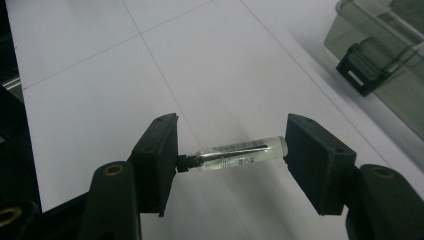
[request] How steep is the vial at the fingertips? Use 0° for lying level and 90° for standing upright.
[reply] 6°.
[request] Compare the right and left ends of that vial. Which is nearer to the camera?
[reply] Left.
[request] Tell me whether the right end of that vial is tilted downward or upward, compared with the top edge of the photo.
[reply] Up.
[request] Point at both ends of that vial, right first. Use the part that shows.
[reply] (287, 145) and (188, 164)
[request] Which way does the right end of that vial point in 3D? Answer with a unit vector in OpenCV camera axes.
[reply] [0.98, -0.17, 0.08]
